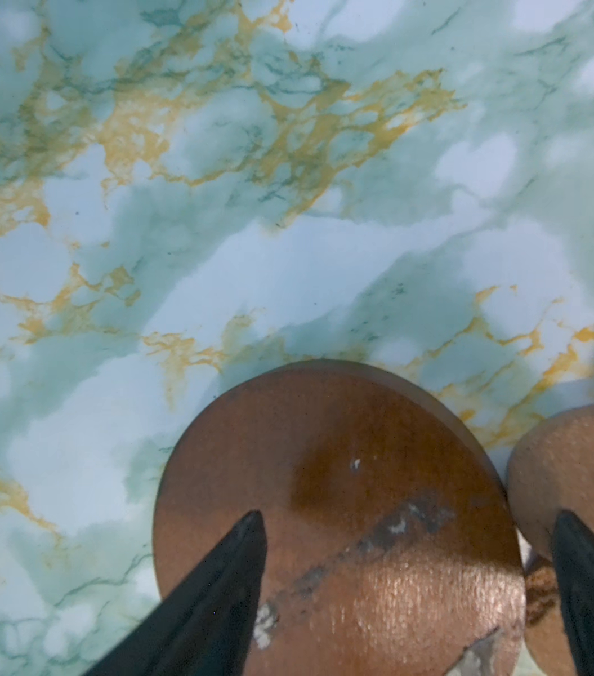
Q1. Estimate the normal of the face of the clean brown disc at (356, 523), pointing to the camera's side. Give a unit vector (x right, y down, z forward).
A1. x=-0.41, y=0.15, z=-0.90

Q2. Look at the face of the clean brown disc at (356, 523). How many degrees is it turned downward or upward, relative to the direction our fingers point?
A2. Upward by 21°.

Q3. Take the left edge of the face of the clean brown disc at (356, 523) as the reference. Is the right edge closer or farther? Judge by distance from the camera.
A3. Closer.

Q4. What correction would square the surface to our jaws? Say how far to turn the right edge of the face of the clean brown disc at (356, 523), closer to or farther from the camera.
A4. Turn it farther from the camera by 9°.

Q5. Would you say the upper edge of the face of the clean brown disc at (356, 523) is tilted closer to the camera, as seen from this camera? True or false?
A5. True.

